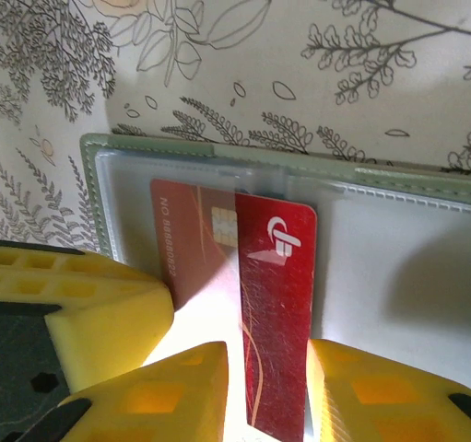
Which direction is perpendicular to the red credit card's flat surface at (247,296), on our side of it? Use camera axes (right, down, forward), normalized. [-0.58, 0.32, -0.75]
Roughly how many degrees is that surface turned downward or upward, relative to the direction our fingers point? up by 3°
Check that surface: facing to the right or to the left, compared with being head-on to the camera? left
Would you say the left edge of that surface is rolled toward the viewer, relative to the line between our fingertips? nope
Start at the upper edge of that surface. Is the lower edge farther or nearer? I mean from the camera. farther
